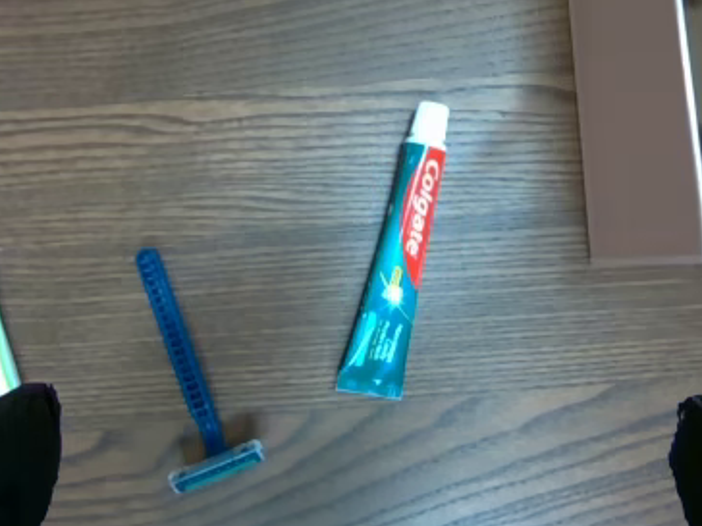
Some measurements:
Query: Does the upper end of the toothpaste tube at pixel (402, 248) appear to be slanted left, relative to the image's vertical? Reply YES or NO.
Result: NO
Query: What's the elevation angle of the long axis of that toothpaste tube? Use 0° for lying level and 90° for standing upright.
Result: 5°
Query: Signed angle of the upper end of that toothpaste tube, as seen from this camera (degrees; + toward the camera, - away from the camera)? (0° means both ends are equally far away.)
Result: 2
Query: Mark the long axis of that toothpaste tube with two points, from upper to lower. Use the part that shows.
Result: (433, 102) and (369, 398)
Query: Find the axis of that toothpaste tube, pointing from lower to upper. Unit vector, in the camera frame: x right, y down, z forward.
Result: [0.21, -0.97, -0.08]
